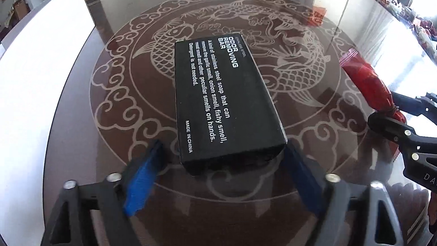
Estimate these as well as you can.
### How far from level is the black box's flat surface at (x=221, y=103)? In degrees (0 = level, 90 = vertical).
2 degrees

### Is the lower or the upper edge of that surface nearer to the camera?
Lower

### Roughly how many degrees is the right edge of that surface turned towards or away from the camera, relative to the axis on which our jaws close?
Towards by 3 degrees

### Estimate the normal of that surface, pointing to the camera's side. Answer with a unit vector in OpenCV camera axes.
(-0.05, -0.44, -0.90)

